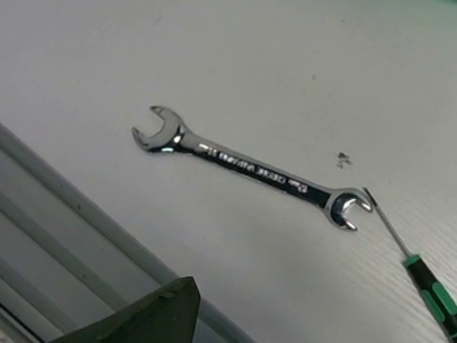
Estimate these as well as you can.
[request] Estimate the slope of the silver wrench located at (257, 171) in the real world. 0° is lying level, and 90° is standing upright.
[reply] 0°
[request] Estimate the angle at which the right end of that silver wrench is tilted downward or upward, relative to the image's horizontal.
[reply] Downward by 22°
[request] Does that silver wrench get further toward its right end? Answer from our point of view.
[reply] No
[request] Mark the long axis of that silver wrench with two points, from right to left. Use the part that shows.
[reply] (368, 217) and (136, 121)
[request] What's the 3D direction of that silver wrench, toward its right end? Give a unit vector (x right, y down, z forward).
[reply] x=0.89, y=0.37, z=-0.28
